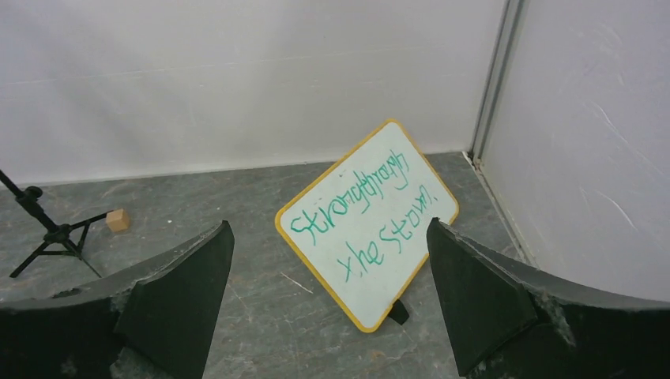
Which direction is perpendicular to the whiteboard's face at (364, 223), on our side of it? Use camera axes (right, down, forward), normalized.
x=0.49, y=-0.25, z=-0.83
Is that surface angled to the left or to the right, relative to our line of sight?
To the right.
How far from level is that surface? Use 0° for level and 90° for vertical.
44°.
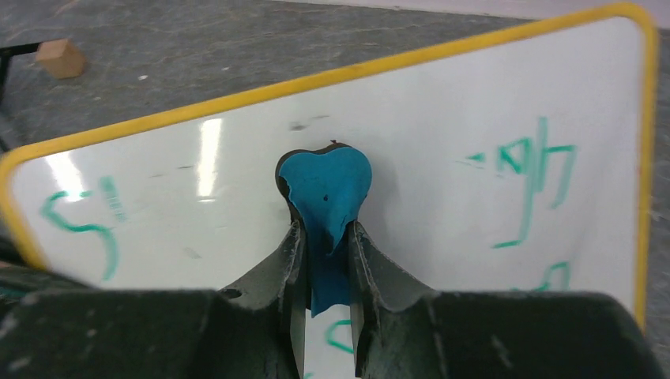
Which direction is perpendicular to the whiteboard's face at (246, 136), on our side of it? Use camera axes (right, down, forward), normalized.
x=0.14, y=0.24, z=-0.96
